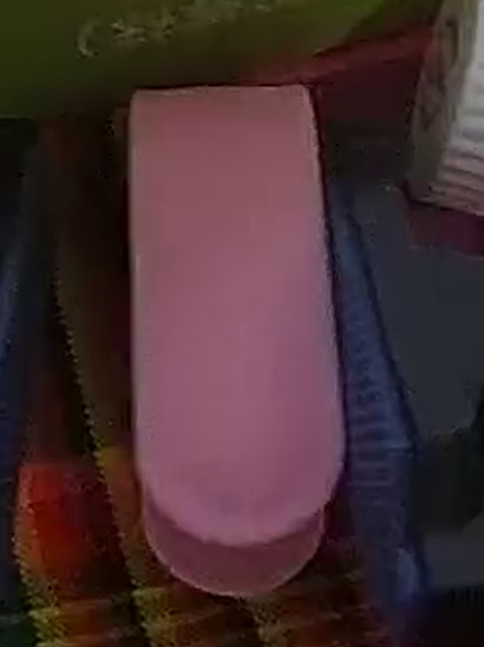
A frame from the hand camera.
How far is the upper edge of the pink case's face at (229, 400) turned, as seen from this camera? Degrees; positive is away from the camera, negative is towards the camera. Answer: 9
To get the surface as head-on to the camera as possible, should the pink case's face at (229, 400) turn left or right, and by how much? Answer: Turn it left by 2°
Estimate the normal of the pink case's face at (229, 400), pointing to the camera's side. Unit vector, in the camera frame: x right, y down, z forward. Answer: [0.04, -0.22, -0.97]
